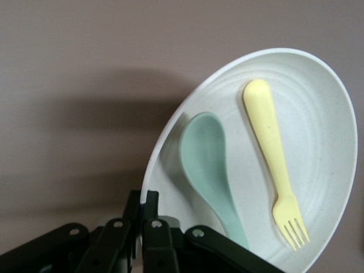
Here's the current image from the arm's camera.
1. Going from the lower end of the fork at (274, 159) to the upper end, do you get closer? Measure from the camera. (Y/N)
Y
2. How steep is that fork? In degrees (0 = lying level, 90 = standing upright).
5 deg.
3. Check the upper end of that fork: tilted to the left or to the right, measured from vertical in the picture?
To the left.
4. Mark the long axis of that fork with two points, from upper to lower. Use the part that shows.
(253, 80) and (297, 250)
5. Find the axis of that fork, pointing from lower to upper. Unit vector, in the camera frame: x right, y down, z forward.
[-0.32, -0.87, -0.36]
